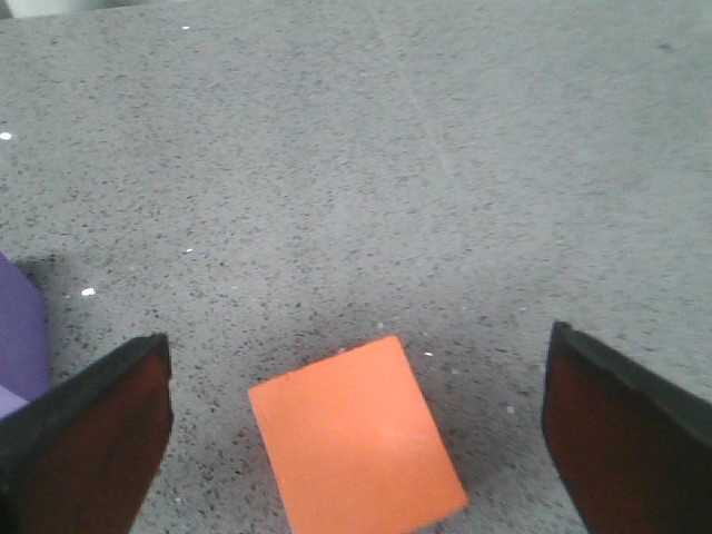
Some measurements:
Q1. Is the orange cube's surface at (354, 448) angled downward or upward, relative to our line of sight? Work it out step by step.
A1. Normal (right, down, forward): x=0.08, y=-0.49, z=-0.87
Result: up

